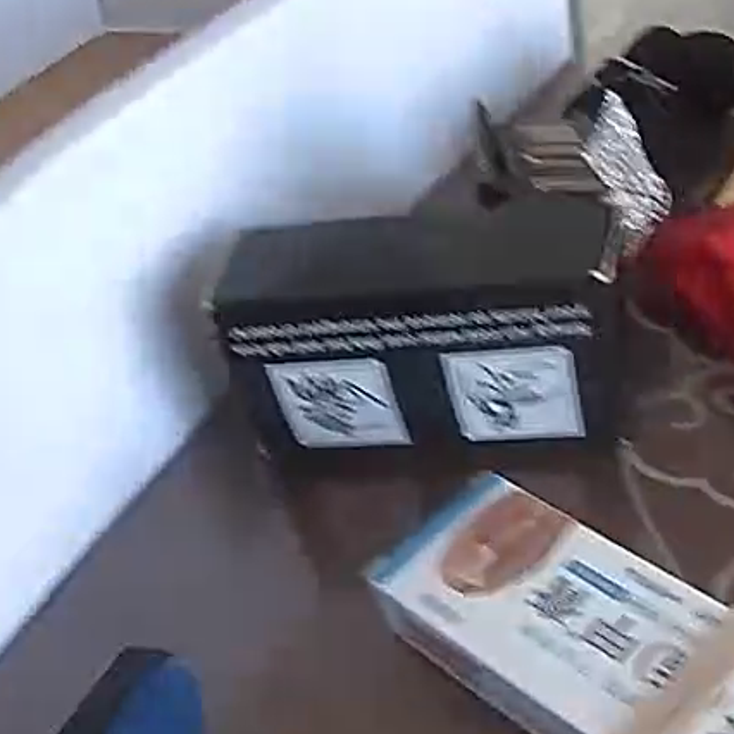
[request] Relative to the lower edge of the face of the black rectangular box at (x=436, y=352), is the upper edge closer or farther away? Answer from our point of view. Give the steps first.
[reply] Normal (right, down, forward): x=-0.18, y=0.65, z=-0.74
Result: Closer
